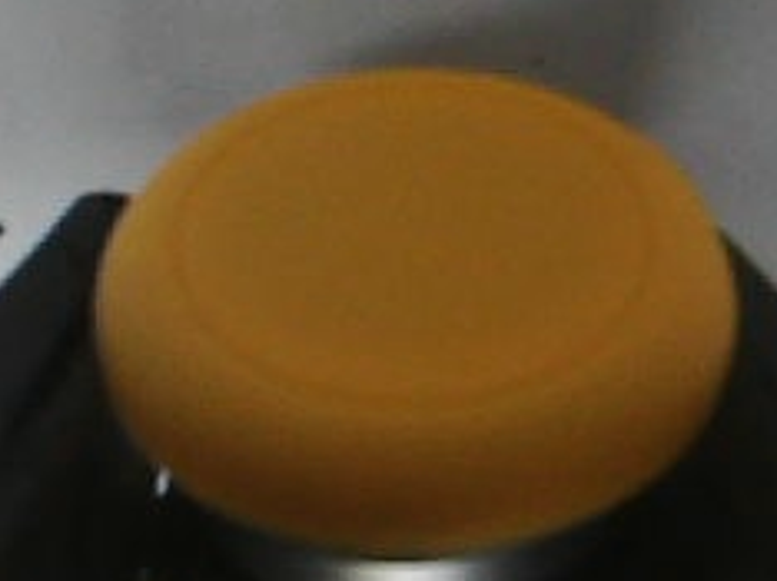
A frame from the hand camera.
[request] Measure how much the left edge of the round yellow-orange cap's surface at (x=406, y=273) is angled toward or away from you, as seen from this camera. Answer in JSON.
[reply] {"direction": "toward", "degrees": 2}
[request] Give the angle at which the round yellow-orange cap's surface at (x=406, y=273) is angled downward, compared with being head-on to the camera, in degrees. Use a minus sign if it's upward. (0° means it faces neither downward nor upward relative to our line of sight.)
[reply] -44
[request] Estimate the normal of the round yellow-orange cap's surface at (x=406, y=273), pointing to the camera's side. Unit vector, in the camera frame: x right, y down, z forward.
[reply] [0.02, -0.69, -0.72]
